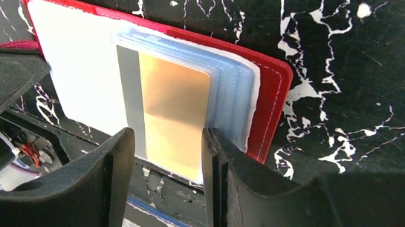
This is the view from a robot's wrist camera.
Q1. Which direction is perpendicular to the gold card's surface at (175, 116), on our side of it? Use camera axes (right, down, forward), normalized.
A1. x=-0.45, y=0.60, z=-0.66

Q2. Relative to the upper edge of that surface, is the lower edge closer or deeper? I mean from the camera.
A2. deeper

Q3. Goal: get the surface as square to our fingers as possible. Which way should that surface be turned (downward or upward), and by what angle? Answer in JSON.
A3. {"turn": "down", "degrees": 9}

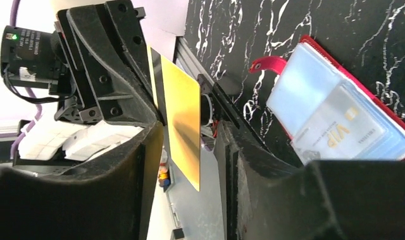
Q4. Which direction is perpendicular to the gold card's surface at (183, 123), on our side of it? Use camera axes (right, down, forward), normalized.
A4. x=-0.80, y=0.38, z=-0.47

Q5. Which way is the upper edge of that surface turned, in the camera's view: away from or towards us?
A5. towards

